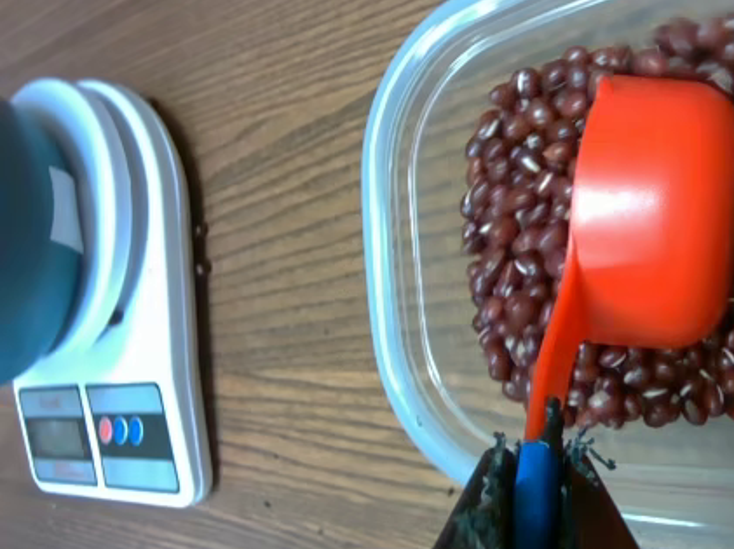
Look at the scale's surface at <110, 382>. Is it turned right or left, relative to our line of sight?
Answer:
left
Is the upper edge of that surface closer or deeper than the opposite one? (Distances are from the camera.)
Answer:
closer
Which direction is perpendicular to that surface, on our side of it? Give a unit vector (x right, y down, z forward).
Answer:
(-0.68, 0.12, -0.72)
